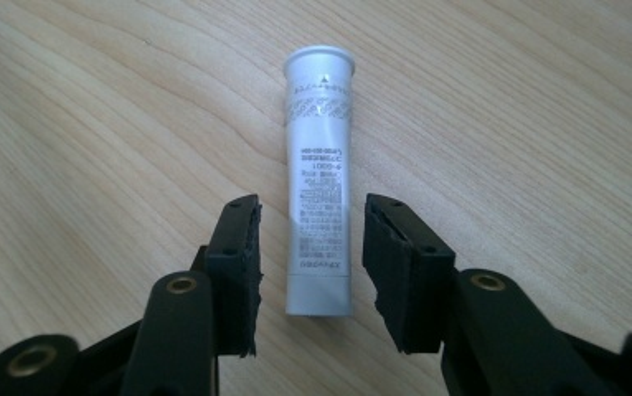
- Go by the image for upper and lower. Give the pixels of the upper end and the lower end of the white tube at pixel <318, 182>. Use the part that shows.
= <318, 46> and <318, 315>
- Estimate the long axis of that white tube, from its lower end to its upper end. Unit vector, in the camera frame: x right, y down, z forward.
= (0.00, -0.98, 0.20)
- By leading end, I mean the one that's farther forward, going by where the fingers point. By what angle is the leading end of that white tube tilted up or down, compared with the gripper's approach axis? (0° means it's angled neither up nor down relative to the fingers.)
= Up by 60°.
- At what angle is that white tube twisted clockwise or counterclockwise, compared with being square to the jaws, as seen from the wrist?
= Clockwise by 1°.
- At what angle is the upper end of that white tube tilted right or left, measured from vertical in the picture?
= 0°.
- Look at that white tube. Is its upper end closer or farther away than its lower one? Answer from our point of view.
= Farther away.
